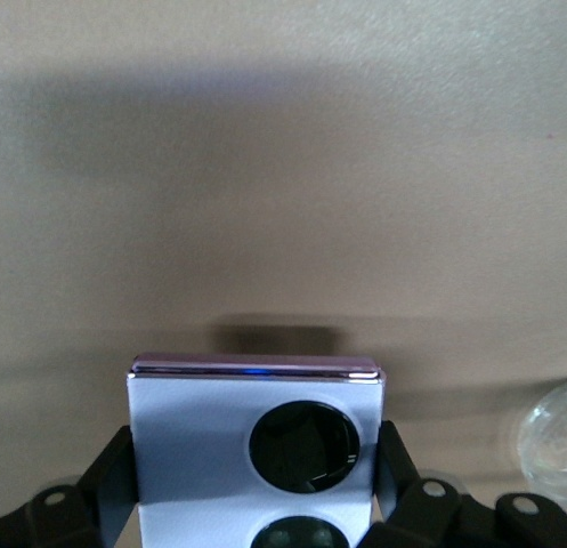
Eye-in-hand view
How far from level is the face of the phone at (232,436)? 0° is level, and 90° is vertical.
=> 11°
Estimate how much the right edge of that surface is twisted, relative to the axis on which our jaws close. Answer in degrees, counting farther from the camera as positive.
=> -4
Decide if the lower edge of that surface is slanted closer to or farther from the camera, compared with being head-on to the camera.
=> Farther
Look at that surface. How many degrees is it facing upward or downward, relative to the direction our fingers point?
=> Down by 5°
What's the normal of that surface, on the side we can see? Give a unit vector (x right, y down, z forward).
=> (-0.06, 0.20, -0.98)
